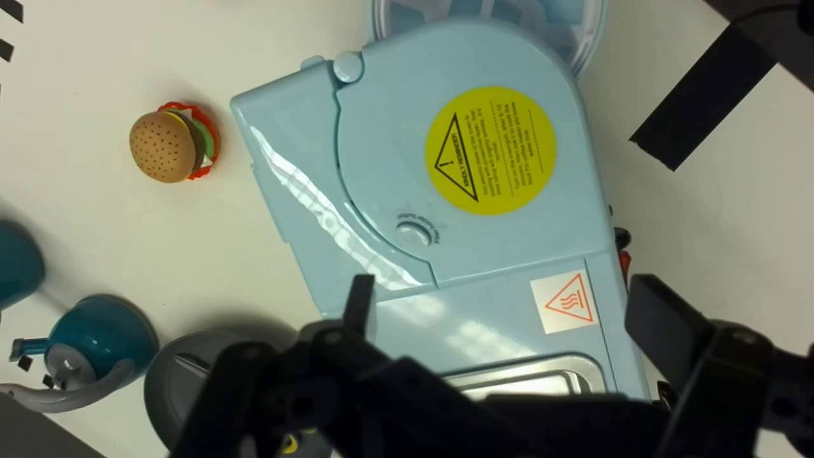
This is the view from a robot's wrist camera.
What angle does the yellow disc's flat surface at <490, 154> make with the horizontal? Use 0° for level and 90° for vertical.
4°.
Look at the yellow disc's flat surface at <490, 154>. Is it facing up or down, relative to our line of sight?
Down.
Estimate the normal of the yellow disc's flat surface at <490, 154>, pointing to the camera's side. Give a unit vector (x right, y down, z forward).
(-0.15, 0.31, -0.94)
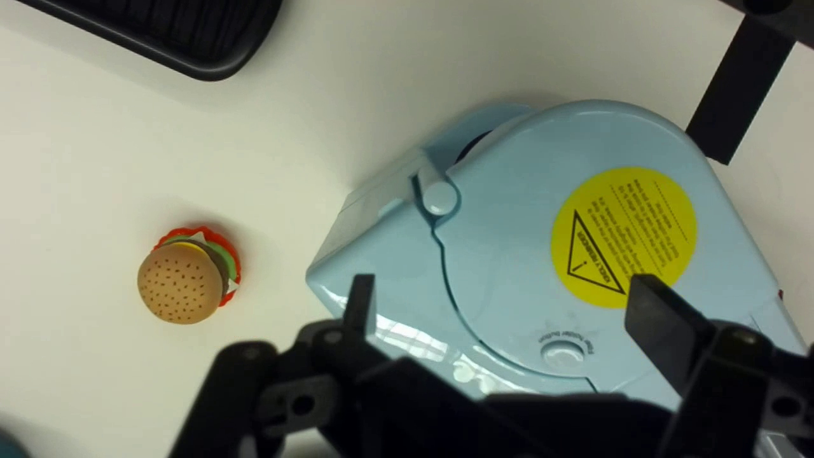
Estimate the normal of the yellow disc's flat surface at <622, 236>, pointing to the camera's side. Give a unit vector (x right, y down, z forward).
(0.05, 0.22, -0.97)
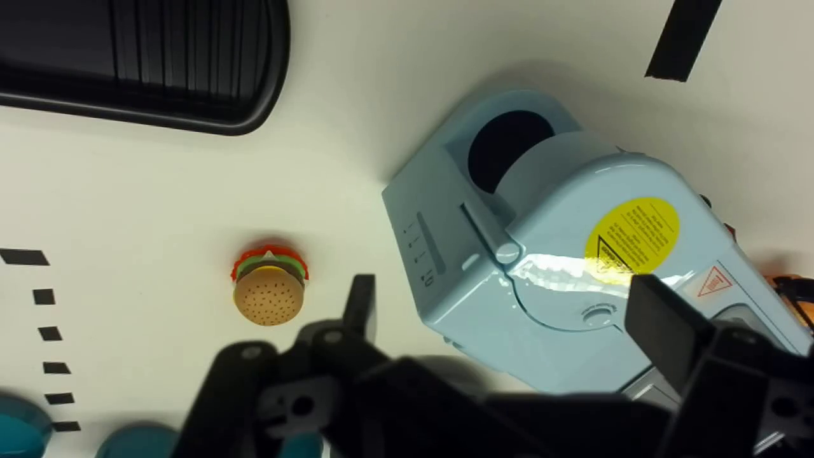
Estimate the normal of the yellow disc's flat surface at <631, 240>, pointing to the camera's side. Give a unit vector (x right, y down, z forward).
(0.20, 0.46, -0.86)
